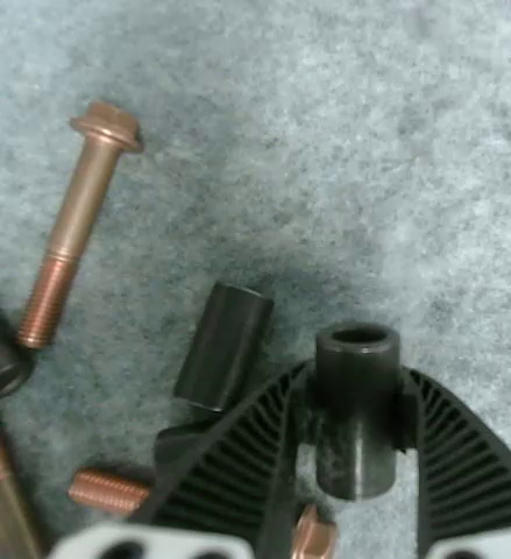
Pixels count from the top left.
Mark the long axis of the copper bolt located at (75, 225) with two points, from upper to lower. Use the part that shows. (117, 108) and (31, 347)
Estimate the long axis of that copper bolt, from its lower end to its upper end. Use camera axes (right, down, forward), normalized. x=0.30, y=-0.95, z=0.03
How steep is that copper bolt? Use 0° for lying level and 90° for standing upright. 5 deg.
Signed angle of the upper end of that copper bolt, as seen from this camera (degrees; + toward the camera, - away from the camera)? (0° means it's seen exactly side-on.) -2
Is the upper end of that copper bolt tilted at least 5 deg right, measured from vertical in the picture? Yes.
